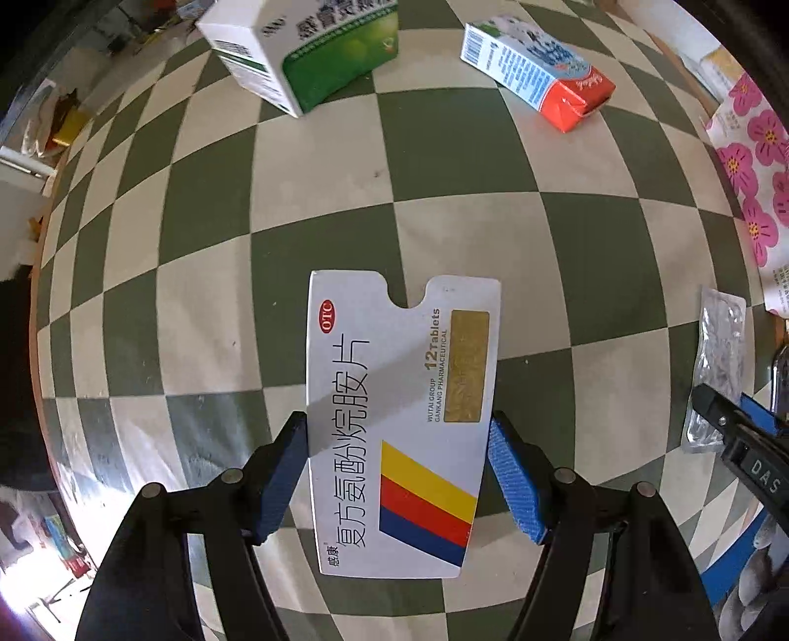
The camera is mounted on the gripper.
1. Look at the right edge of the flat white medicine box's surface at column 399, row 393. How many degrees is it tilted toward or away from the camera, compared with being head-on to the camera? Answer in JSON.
{"direction": "away", "degrees": 2}
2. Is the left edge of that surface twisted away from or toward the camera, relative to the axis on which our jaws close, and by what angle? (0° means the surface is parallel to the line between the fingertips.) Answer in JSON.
{"direction": "toward", "degrees": 1}
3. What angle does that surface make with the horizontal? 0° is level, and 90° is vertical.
5 degrees
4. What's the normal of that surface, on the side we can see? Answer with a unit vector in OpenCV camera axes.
[0.02, -0.04, -1.00]
